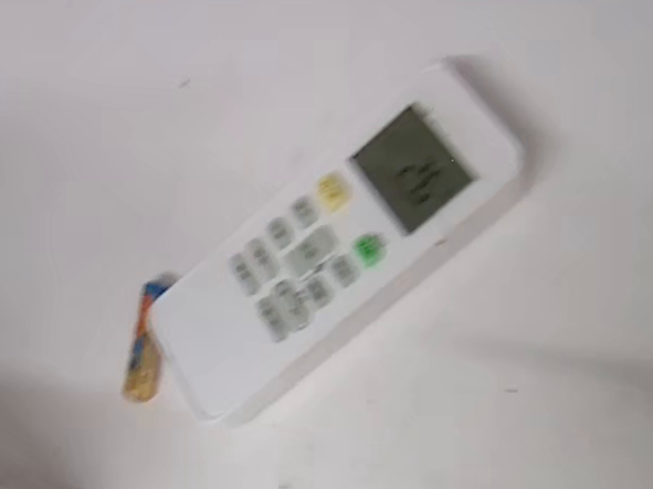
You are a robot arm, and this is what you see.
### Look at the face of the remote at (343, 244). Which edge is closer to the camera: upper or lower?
The lower edge.

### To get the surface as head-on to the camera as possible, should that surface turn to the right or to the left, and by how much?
Turn it 22° to the right.

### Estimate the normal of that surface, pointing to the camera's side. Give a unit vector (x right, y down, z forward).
[-0.36, -0.46, -0.81]

